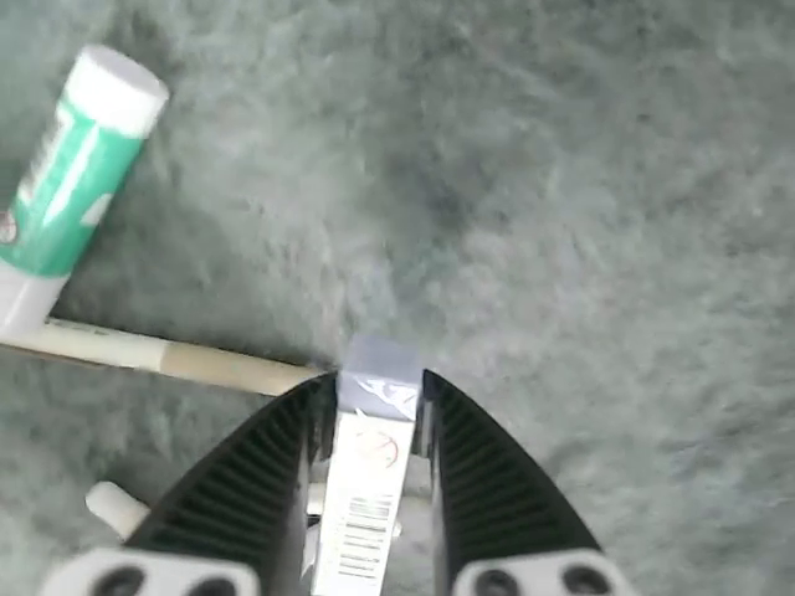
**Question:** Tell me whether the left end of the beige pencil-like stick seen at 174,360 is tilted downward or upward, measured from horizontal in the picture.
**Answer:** Up

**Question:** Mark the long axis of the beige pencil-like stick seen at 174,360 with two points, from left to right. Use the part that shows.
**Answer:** 3,327 and 317,386

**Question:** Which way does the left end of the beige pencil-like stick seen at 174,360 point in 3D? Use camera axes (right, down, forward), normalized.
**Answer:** x=-0.98, y=-0.20, z=-0.08

